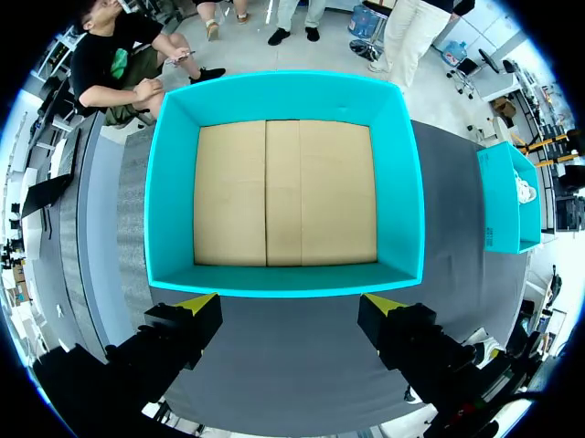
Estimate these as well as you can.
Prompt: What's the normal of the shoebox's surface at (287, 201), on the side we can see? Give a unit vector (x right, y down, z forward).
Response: x=0.02, y=-0.03, z=-1.00

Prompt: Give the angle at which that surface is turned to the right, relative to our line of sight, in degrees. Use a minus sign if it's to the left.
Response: 0

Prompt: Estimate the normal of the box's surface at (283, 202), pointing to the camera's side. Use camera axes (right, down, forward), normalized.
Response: x=0.02, y=-0.03, z=-1.00

